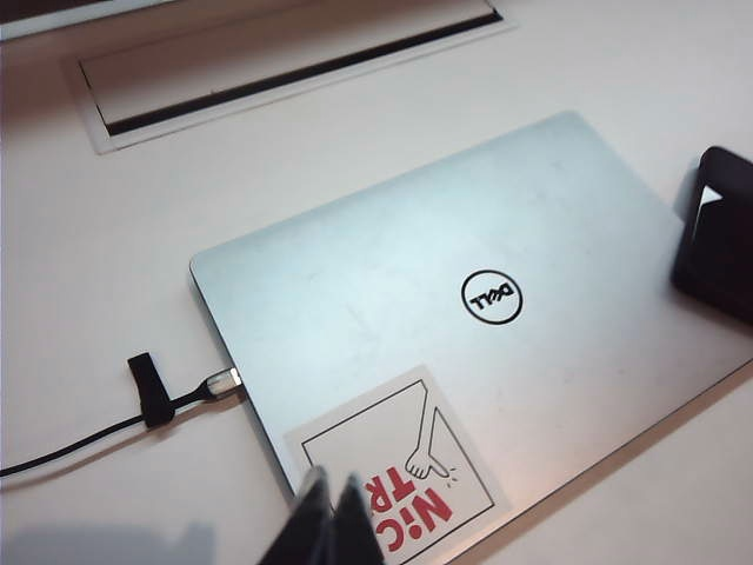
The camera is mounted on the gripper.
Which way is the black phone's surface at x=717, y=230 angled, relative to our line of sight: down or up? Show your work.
Normal (right, down, forward): [0.19, -0.55, -0.81]
Result: up
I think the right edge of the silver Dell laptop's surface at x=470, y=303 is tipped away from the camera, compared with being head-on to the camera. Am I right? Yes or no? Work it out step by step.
Normal (right, down, forward): [0.07, -0.49, -0.87]
Result: yes
